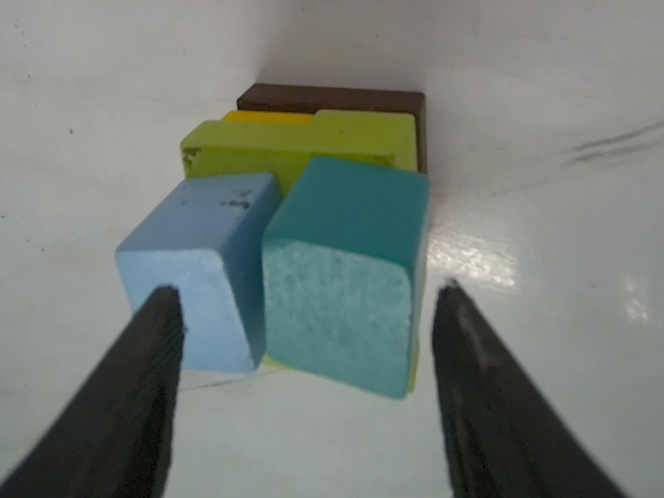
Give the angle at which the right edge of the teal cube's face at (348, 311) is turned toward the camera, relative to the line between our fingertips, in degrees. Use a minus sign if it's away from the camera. 20
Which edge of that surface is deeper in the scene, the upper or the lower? lower
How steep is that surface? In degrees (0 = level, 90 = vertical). 3 deg
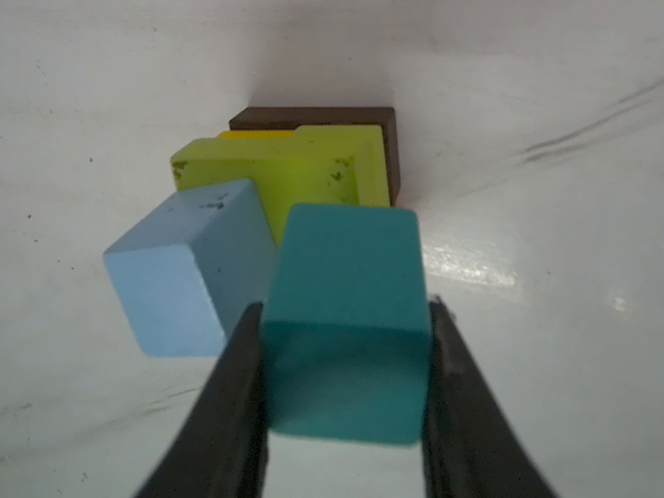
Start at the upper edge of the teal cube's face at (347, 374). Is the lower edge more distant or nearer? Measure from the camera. more distant
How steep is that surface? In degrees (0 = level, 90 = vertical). 15 deg
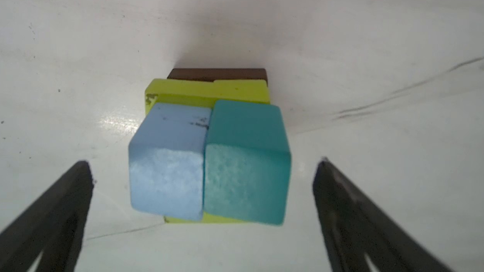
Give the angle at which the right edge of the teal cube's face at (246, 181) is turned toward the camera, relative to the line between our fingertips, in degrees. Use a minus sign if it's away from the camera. 11
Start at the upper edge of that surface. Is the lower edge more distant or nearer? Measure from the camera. more distant
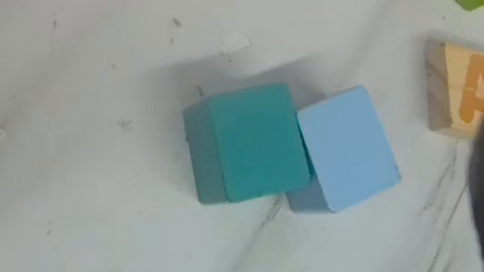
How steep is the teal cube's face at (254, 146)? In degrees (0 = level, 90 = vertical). 0 deg
